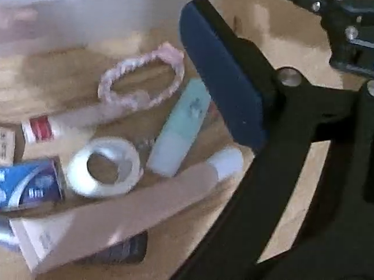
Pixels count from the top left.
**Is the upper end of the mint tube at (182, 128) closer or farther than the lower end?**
Farther.

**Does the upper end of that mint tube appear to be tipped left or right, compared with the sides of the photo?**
Right.

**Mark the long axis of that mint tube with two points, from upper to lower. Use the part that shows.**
(205, 79) and (156, 174)

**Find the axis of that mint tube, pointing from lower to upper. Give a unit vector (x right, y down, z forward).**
x=0.37, y=-0.86, z=0.35

